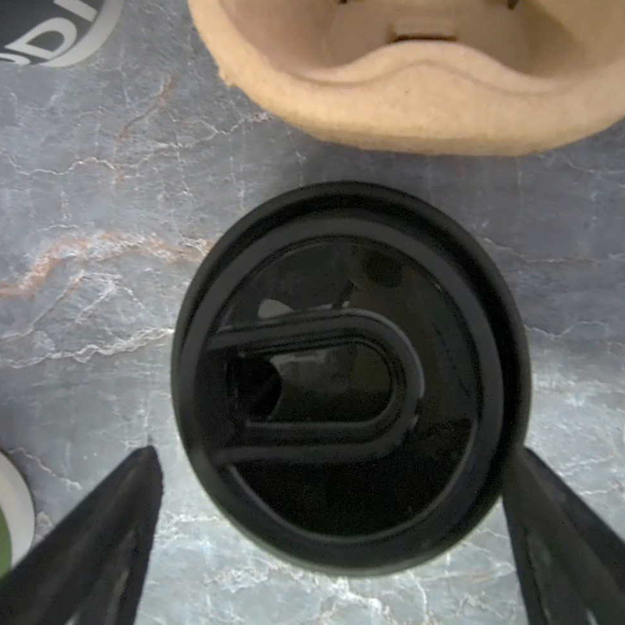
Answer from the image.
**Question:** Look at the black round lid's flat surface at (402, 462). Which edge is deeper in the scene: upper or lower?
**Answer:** Lower.

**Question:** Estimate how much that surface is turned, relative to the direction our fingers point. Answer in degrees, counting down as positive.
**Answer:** -30

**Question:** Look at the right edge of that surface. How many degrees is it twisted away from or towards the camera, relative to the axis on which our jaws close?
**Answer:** 6 degrees towards.

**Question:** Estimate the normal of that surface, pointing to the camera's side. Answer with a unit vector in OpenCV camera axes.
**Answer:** (-0.14, 0.13, -0.98)

